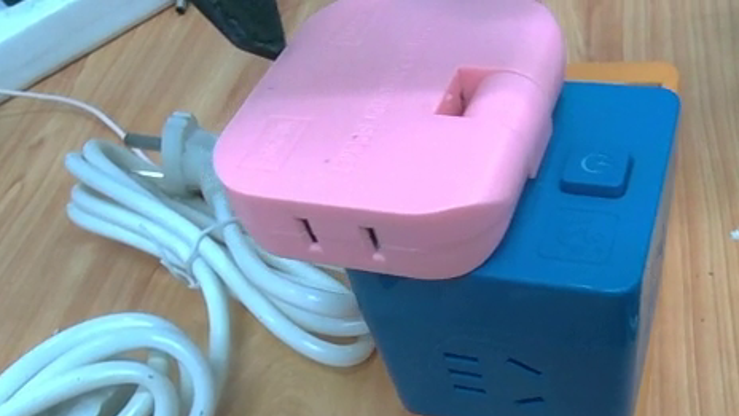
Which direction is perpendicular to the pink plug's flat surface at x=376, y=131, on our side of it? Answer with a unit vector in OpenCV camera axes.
[-0.24, -0.71, -0.66]
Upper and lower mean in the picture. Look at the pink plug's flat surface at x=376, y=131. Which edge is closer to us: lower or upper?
lower
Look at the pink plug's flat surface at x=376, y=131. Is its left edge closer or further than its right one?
further
